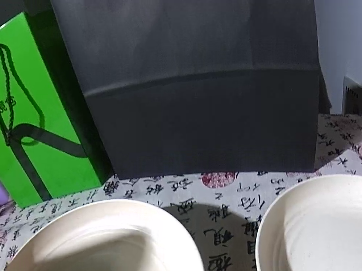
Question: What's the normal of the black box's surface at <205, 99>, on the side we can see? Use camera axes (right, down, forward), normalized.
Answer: (-0.23, 0.45, -0.86)

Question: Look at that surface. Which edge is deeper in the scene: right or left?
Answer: The left edge.

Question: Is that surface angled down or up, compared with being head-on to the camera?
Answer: Down.

